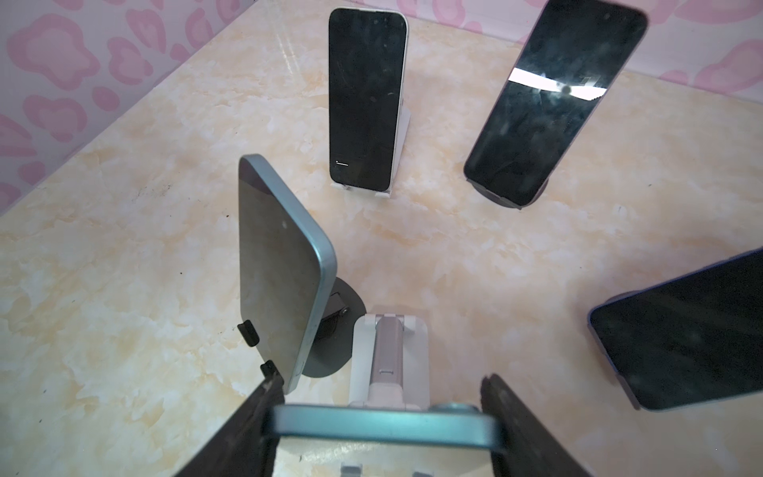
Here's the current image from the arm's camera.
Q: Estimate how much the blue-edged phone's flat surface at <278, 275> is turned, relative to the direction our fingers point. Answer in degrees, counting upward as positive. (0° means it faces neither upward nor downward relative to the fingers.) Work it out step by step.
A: Normal (right, down, forward): (-0.69, 0.29, -0.66)
Fingers: (-0.02, -0.45, 0.89)
Result: 3
